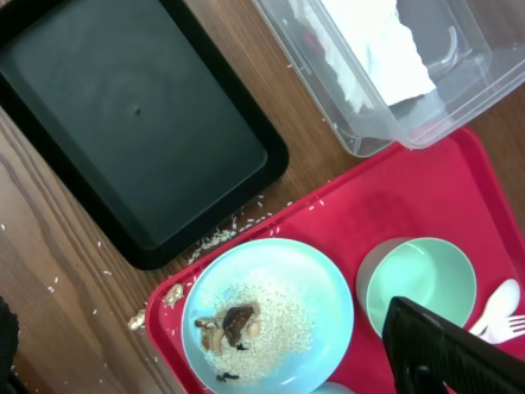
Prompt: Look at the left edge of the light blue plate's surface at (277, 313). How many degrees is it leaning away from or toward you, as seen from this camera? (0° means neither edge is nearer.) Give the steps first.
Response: Normal (right, down, forward): x=0.25, y=0.14, z=-0.96
Result: Toward by 18 degrees

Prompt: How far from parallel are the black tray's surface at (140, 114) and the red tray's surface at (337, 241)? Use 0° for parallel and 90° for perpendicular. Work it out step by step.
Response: Normal (right, down, forward): x=0.24, y=0.14, z=-0.96
Other normal: x=0.26, y=0.10, z=-0.96
Result: 2 degrees

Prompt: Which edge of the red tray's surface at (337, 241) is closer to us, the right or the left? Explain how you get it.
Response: Normal (right, down, forward): x=0.26, y=0.10, z=-0.96
Result: Left

